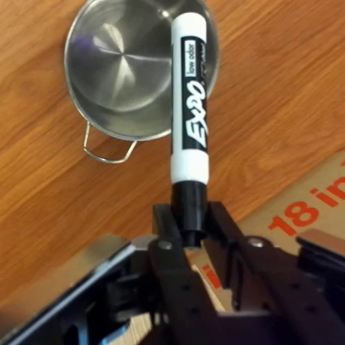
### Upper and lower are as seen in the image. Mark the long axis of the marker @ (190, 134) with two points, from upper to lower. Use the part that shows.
(188, 12) and (191, 246)

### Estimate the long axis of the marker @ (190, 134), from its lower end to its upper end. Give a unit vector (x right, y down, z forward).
(0.00, -0.93, 0.36)

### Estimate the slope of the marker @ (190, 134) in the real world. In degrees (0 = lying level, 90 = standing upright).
41°

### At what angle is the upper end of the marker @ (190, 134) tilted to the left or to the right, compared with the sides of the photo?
To the left by 1°

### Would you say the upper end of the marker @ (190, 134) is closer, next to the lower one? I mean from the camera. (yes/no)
No

